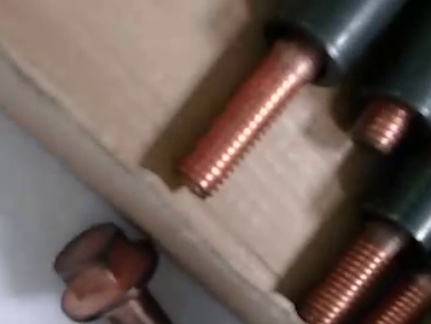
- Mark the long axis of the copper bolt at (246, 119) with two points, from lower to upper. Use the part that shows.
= (189, 188) and (309, 43)
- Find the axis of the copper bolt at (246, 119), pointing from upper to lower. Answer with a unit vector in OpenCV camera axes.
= [-0.63, 0.74, -0.22]
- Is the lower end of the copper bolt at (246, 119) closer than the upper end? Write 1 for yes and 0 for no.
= 1
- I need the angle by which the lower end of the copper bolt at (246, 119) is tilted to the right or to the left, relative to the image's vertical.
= 40° to the left.
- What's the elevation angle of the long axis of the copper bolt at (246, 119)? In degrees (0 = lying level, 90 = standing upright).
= 2°.
